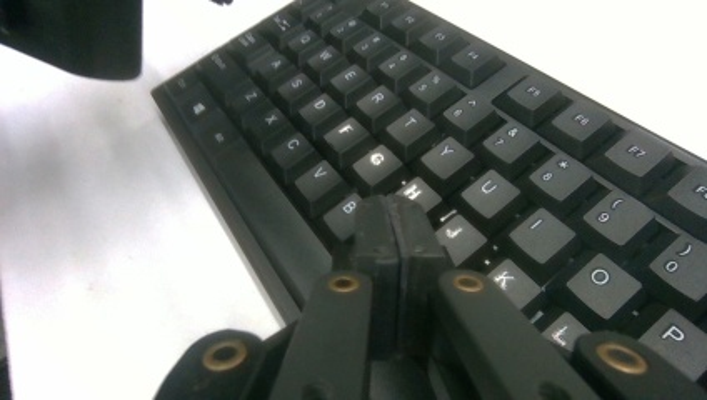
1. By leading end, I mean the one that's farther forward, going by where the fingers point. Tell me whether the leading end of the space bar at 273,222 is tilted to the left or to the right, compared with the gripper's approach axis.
left
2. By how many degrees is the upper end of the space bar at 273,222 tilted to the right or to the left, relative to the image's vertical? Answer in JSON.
{"direction": "left", "degrees": 34}
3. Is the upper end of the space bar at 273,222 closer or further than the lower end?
further
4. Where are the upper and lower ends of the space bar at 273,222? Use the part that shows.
225,149 and 321,293
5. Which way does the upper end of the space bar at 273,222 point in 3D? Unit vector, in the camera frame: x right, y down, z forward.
(-0.57, -0.65, 0.51)
